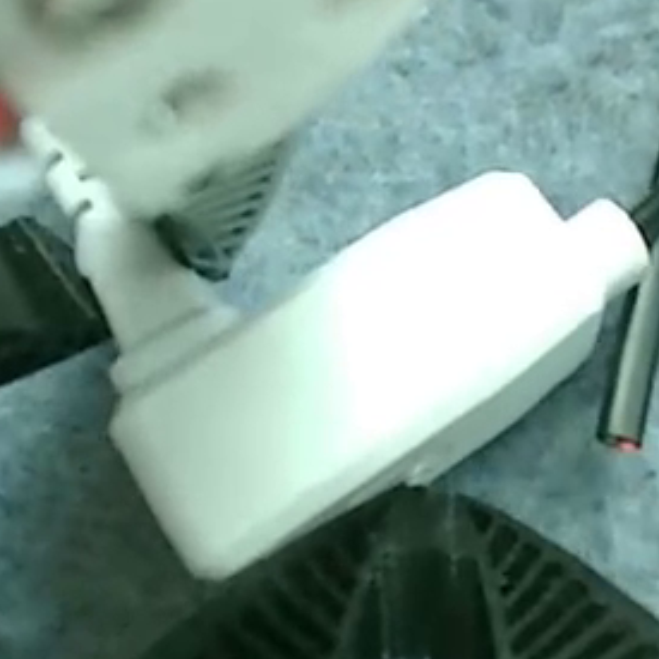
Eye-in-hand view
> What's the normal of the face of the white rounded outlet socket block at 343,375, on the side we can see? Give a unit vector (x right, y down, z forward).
[-0.09, -0.16, -0.98]
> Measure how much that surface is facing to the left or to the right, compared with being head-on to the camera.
4° to the left
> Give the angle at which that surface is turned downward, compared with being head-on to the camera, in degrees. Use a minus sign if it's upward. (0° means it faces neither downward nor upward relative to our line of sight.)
-7
